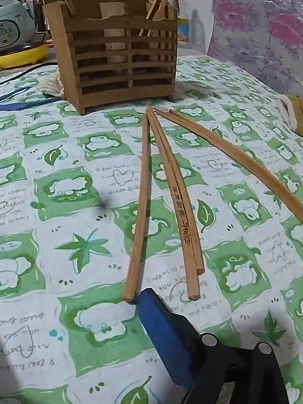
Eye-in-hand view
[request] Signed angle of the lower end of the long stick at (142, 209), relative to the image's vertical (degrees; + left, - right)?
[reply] 5
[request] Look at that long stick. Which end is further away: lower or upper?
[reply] upper
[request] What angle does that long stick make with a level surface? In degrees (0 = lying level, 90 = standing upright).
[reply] 0 degrees
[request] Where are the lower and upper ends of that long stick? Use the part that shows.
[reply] (128, 302) and (146, 114)
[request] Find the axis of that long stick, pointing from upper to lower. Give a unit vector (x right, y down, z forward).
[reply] x=-0.05, y=0.72, z=-0.69
